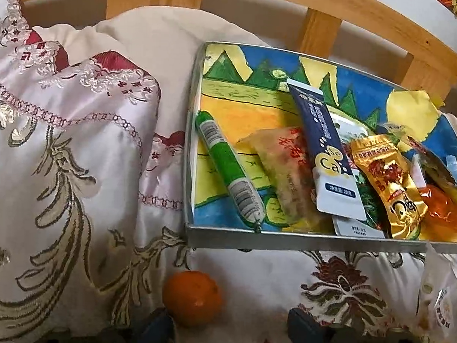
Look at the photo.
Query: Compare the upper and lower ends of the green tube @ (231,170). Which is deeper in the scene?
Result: The upper end.
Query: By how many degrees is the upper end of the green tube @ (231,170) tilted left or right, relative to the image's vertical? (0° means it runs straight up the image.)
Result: 28° left.
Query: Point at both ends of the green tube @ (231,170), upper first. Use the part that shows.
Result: (199,111) and (261,229)
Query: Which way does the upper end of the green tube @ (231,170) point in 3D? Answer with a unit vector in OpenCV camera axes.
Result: (-0.32, -0.63, 0.71)
